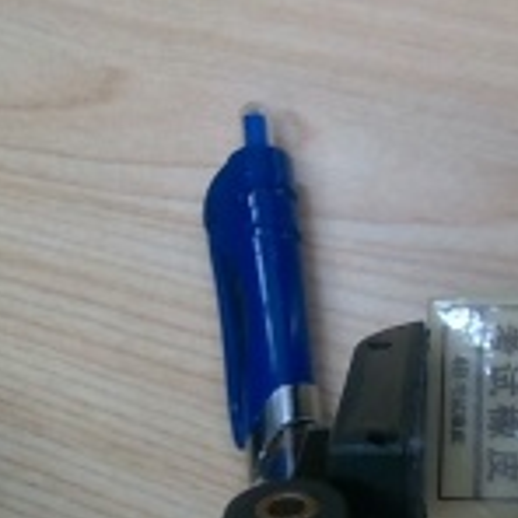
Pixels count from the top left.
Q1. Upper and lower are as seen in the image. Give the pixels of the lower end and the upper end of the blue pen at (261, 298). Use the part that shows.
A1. (280, 478) and (242, 110)

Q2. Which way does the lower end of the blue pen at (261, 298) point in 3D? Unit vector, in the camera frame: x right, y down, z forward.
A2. [0.08, 0.90, -0.43]

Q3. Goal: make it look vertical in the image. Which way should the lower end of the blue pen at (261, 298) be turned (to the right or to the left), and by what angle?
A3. Turn it 6 degrees left.

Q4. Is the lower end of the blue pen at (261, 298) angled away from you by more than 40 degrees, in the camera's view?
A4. No.

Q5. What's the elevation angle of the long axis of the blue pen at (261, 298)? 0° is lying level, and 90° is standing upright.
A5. 3 degrees.

